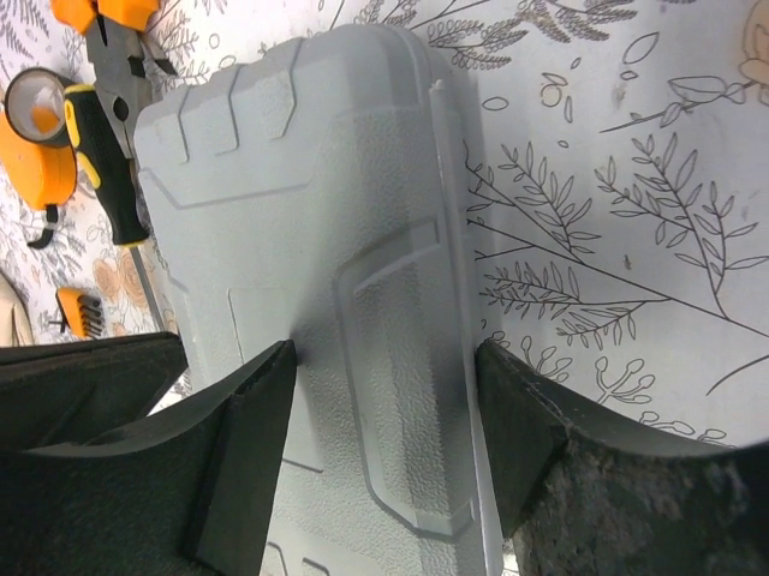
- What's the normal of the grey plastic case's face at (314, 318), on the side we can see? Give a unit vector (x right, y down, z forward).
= (-0.55, 0.25, -0.79)
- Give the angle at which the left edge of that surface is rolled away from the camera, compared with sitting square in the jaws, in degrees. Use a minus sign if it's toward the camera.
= 33
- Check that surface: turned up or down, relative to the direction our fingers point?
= up
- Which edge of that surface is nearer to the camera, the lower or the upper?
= upper
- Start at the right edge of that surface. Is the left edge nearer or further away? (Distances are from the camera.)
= further away
